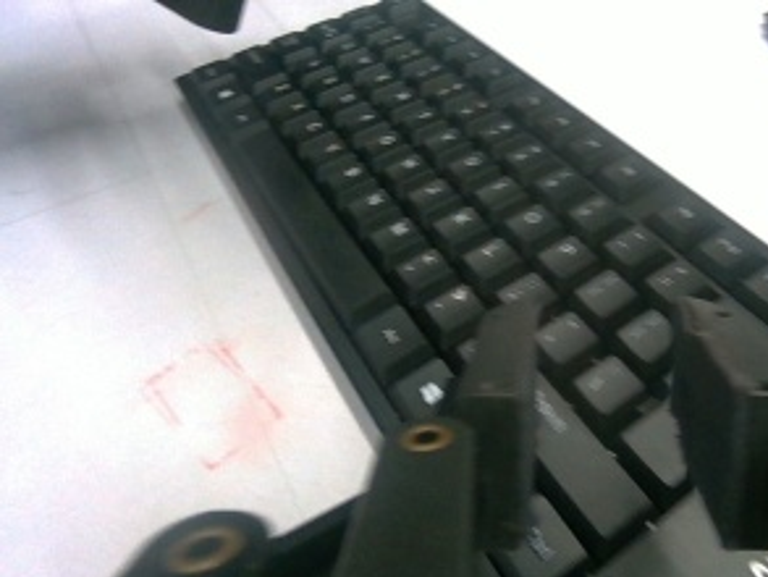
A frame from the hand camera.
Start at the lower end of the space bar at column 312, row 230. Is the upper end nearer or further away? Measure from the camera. Further away.
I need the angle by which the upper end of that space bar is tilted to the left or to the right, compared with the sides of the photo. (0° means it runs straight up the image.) Left by 35 deg.
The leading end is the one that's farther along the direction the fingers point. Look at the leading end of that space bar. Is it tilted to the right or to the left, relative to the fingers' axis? Left.
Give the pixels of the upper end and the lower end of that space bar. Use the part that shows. column 245, row 135 and column 373, row 315
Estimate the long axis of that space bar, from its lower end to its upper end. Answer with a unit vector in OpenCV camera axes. (-0.43, -0.59, 0.69)
